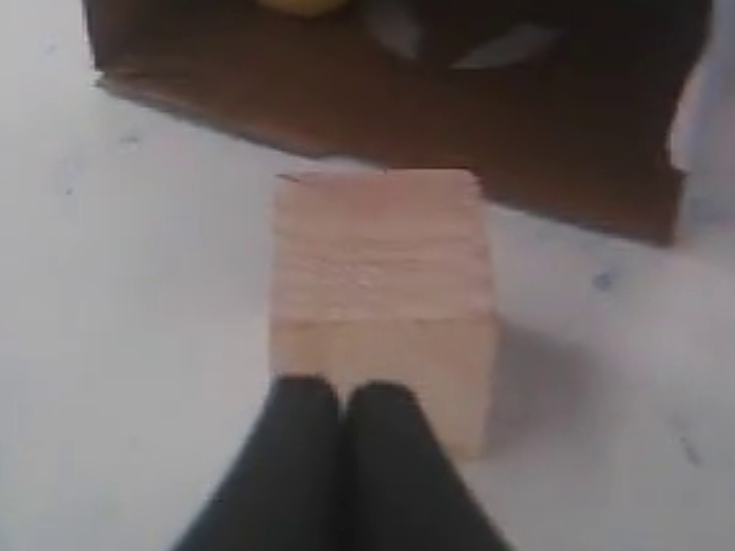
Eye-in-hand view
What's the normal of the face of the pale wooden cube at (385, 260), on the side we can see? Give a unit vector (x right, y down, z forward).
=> x=-0.01, y=-0.70, z=-0.71
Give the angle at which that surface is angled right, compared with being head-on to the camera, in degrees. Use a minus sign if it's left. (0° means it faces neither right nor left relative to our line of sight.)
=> 0
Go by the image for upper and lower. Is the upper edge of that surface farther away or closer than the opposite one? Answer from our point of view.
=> farther away
